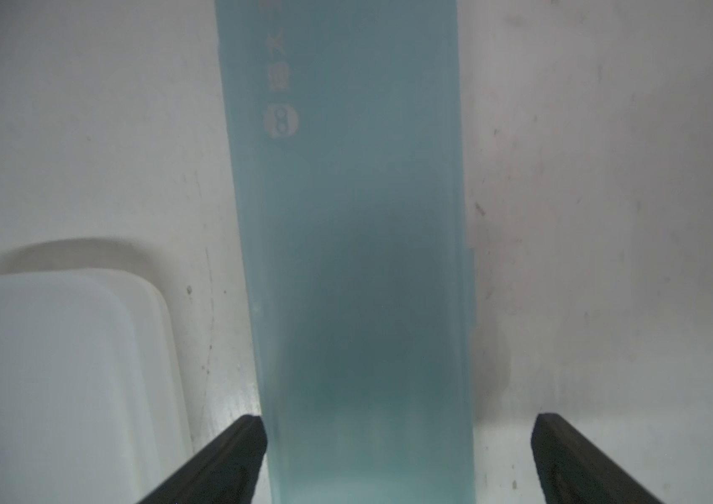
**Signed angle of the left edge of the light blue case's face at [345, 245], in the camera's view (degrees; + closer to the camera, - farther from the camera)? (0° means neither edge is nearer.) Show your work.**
Normal (right, down, forward): (-0.05, 0.09, -1.00)
Result: -5

